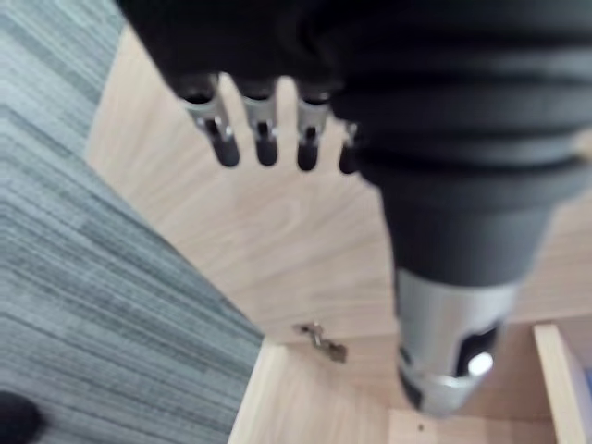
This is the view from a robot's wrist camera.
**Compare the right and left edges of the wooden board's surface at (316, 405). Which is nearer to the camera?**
the left edge

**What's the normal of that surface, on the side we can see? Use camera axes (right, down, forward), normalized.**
x=0.62, y=-0.33, z=-0.71

